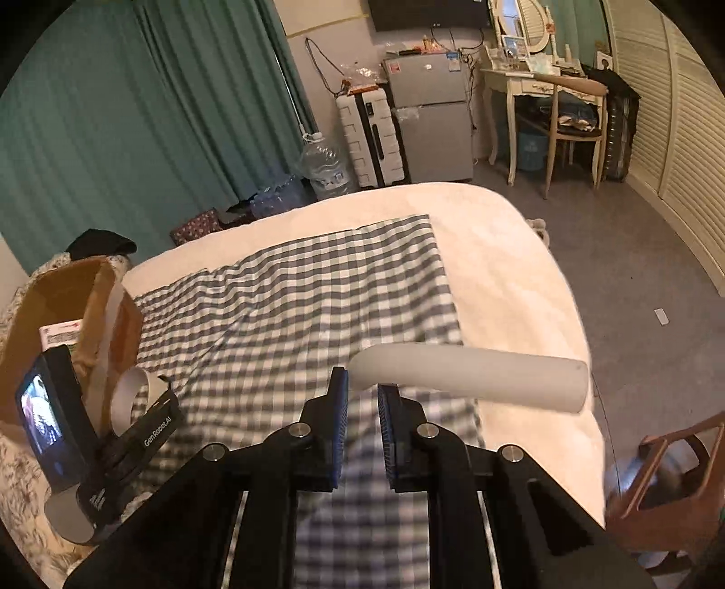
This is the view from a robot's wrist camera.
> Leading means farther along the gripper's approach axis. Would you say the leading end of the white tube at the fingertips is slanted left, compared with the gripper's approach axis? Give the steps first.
Ends: left column 349, row 354; right column 589, row 386
Axis, right to left (right, down, forward): (-0.90, -0.08, 0.43)
Fingers: (0.00, -0.22, 0.97)
Result: Yes
